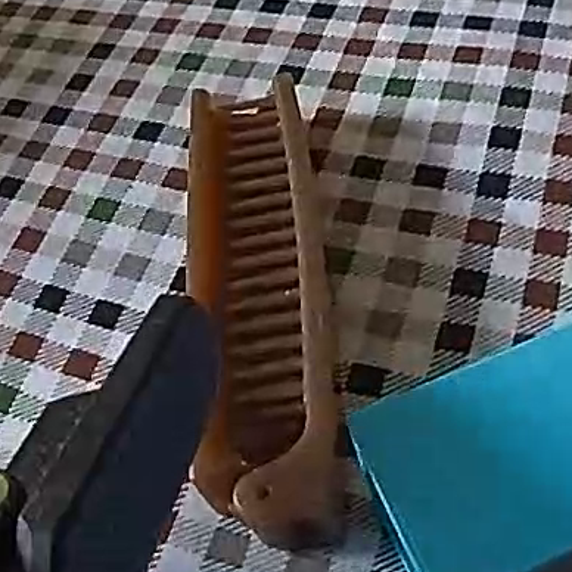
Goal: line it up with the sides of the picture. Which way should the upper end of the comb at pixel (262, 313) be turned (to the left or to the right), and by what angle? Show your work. Ends: upper (247, 77); lower (288, 548)
Result: Turn it right by 5 deg.
